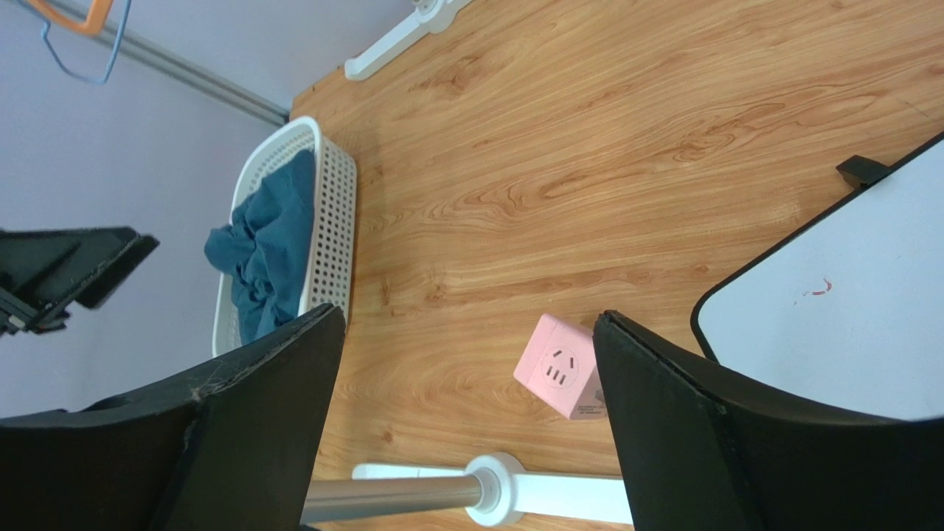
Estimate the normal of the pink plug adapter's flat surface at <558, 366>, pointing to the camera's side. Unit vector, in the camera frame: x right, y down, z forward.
[-0.64, -0.23, -0.73]

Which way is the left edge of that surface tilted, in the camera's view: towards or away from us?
away from us

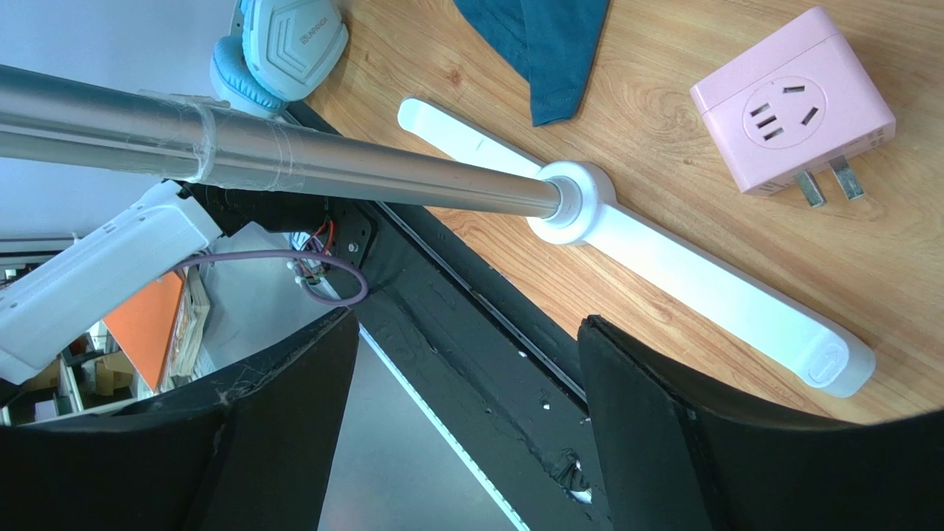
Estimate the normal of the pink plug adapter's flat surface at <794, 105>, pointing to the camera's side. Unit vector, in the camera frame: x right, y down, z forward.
[-0.66, 0.08, -0.75]

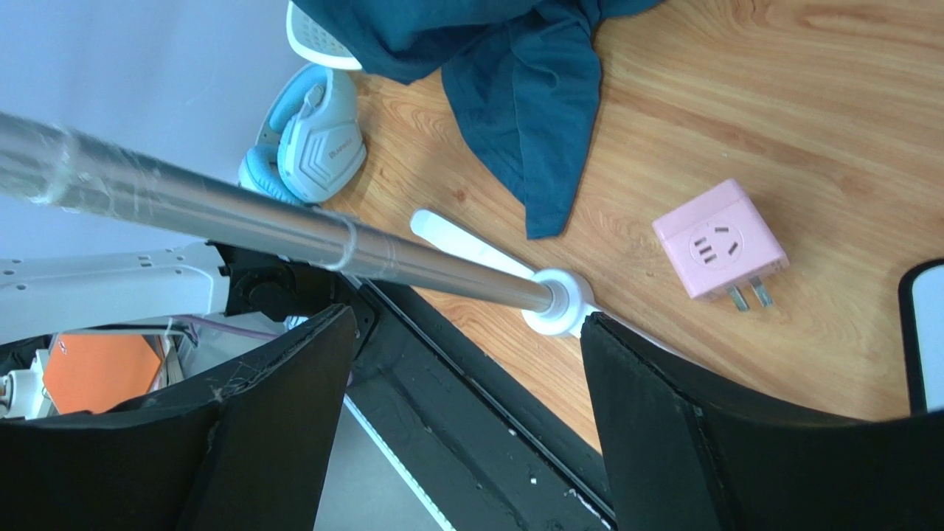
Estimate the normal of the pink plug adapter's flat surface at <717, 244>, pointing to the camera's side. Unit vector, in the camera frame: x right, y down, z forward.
[-0.59, -0.12, -0.80]

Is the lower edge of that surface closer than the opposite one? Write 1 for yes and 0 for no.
1

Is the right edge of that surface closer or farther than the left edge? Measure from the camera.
closer

